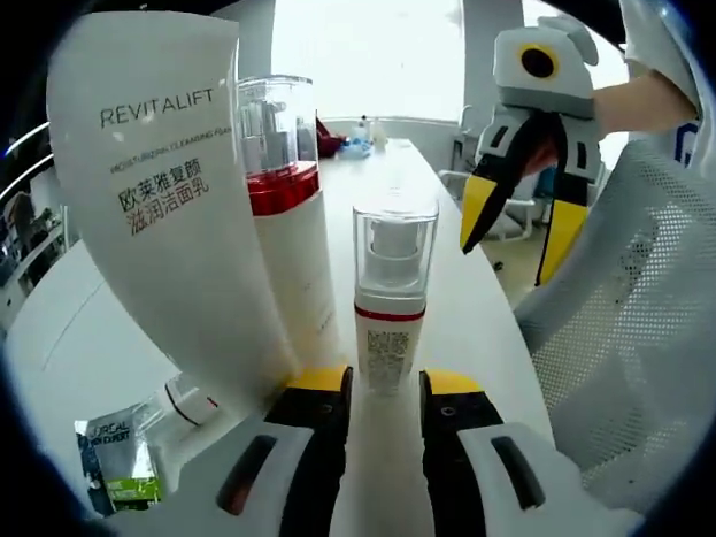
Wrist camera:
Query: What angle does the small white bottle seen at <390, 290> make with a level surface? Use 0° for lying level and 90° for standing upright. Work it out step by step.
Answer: Ends: lower <381, 392>; upper <396, 187>
Axis, upper to lower (right, down, forward): (0.02, 0.85, 0.53)
Up: (-0.03, -0.81, -0.58)
Result: 87 deg.
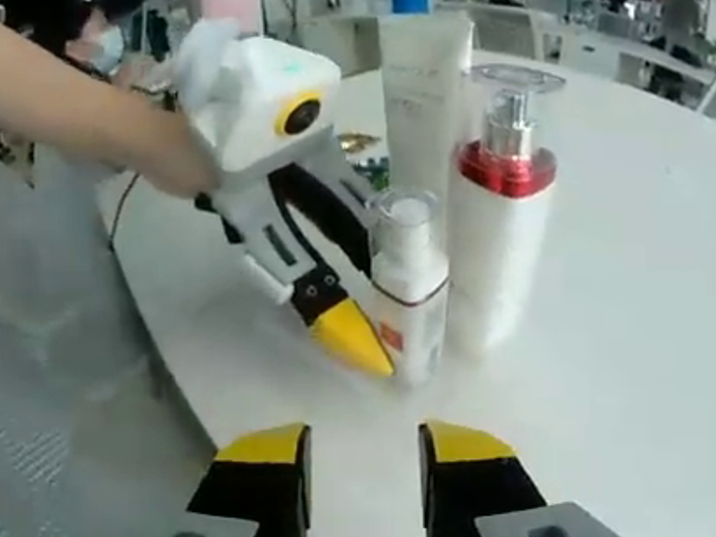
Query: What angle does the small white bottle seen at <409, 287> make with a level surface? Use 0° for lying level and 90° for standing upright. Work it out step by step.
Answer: Ends: upper <401, 189>; lower <414, 385>
Axis, lower to upper (right, down, forward): (-0.13, -0.82, -0.55)
Up: (-0.11, -0.74, -0.67)
Result: 82 deg.
